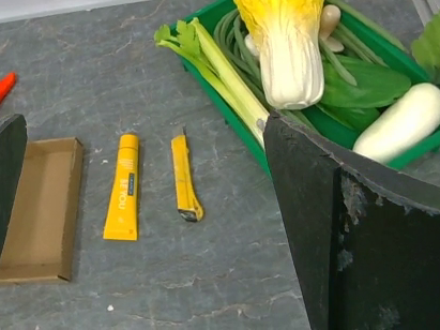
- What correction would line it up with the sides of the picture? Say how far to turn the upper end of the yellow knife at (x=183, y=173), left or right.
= turn it 7° right
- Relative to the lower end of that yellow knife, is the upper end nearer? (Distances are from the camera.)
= no
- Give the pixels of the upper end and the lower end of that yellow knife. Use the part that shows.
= (x=177, y=126) and (x=189, y=222)
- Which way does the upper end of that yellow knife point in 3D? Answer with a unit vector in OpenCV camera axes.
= [-0.15, -0.89, 0.43]
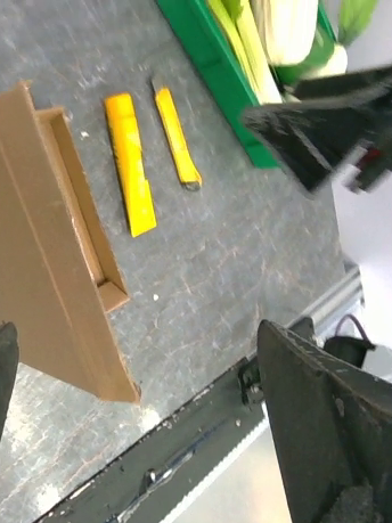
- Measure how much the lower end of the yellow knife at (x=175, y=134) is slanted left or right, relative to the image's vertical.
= 18° right
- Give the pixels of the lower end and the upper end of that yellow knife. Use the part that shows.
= (x=193, y=191) and (x=155, y=74)
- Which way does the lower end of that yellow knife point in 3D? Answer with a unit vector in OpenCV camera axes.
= [0.30, 0.89, 0.35]
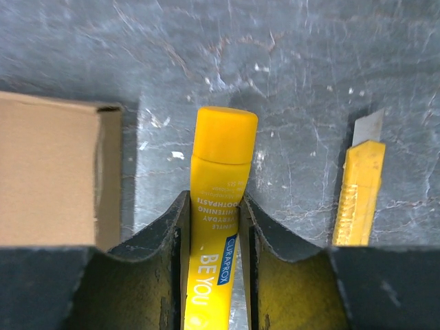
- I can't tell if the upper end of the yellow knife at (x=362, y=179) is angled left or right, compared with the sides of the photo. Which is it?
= right
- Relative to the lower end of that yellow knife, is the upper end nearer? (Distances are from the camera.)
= yes
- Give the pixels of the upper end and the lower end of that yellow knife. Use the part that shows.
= (x=373, y=109) and (x=350, y=249)
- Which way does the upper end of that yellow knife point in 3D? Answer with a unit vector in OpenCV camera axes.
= [0.07, -0.98, -0.17]
